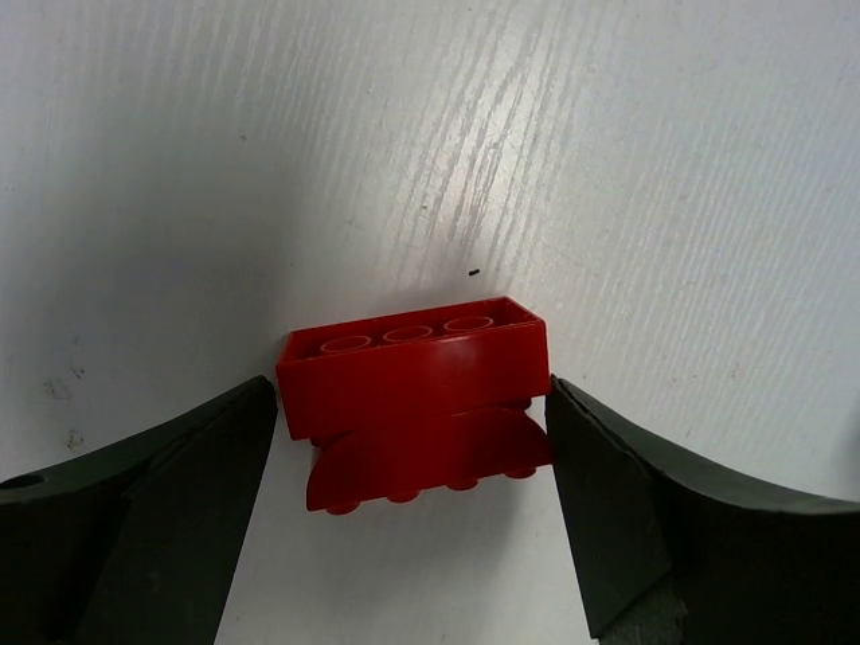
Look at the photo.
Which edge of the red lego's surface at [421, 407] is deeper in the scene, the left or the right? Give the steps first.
Normal (right, down, forward): x=0.15, y=0.14, z=-0.98
Result: the right edge
